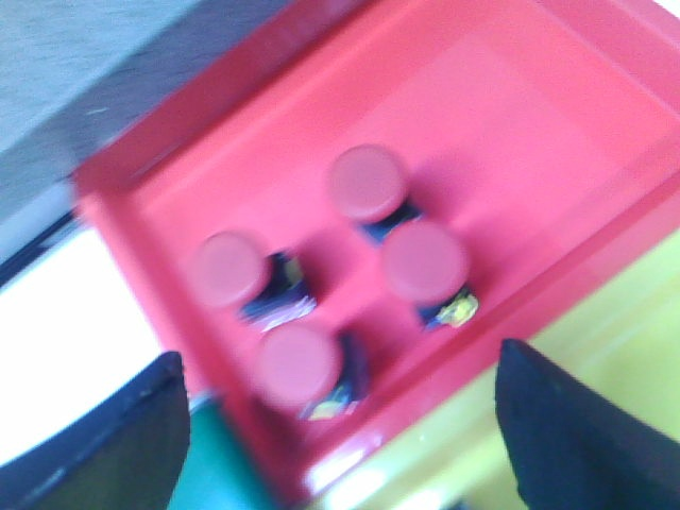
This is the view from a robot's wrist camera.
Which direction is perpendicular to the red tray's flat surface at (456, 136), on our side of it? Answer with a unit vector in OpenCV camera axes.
[-0.24, -0.27, -0.93]
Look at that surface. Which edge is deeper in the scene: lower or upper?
Upper
